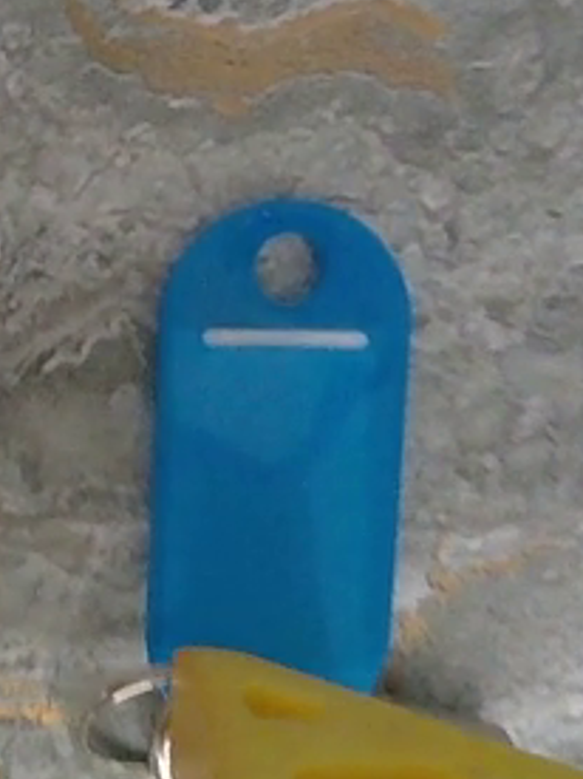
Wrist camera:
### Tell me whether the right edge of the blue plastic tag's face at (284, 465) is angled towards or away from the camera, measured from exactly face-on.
Away from the camera.

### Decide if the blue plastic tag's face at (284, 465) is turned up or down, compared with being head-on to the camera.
Down.

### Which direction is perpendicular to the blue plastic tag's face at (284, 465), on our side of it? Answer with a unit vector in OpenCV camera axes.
x=0.30, y=0.25, z=-0.92

